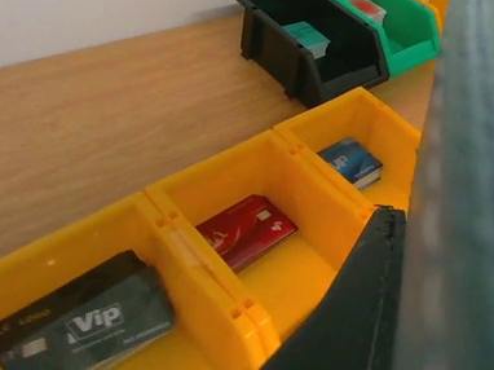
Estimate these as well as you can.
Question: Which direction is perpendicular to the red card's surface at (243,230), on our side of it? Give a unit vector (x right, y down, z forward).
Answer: [0.07, -0.65, -0.76]

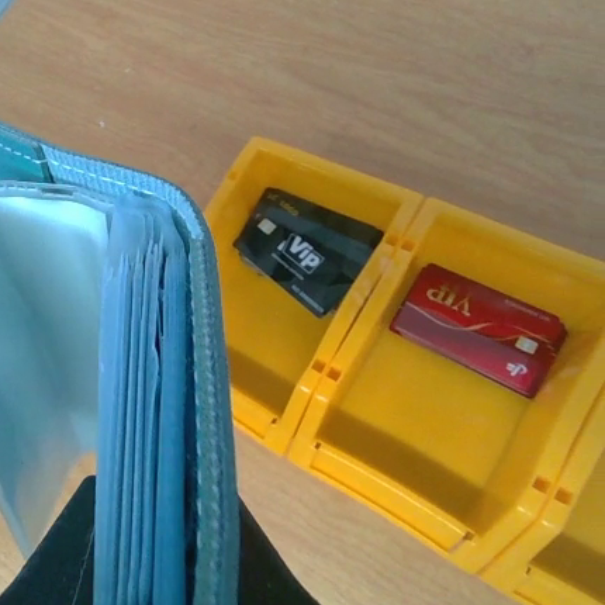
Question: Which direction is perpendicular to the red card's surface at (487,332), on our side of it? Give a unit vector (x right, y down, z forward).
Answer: [-0.05, -0.29, -0.95]

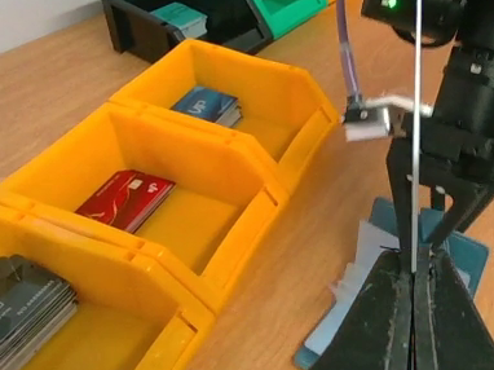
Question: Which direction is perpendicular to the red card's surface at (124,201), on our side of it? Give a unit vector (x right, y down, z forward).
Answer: [-0.13, -0.68, -0.72]

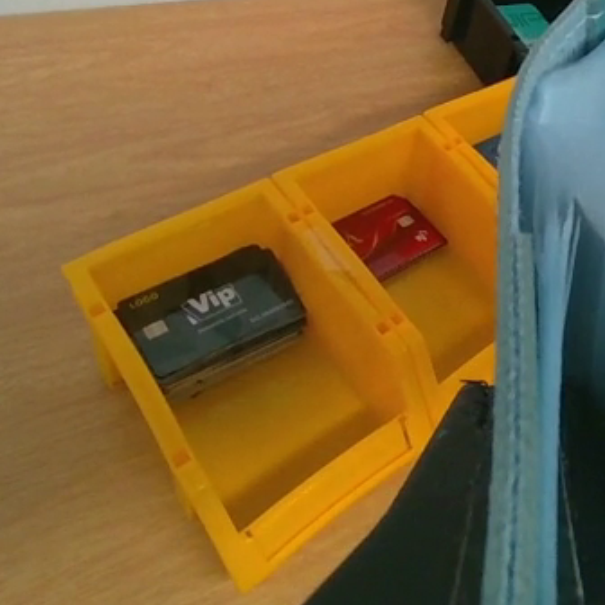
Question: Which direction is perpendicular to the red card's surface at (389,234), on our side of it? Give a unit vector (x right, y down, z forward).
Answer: [0.05, -0.51, -0.86]

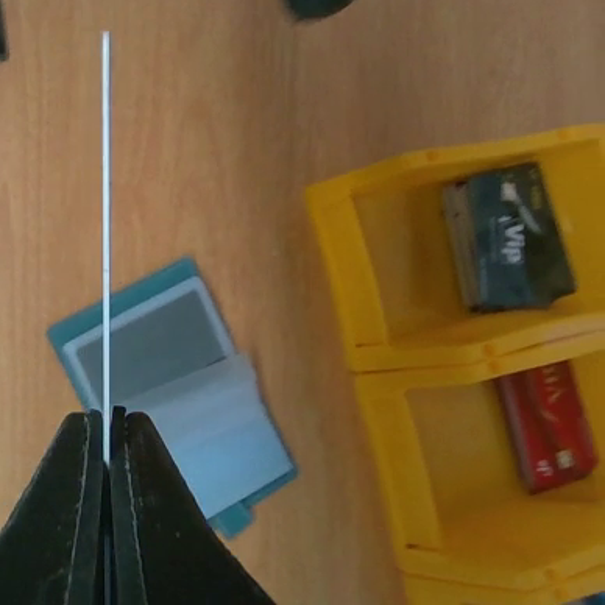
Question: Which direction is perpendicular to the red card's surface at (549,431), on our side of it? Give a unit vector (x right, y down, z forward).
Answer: [0.45, 0.03, -0.89]

